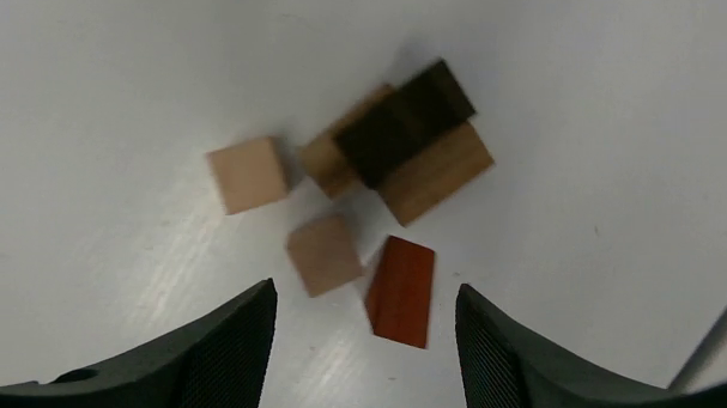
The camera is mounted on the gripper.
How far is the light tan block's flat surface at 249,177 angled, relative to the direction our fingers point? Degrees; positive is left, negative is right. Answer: -11
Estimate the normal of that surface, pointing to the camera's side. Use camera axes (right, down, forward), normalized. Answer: (0.10, 0.11, -0.99)
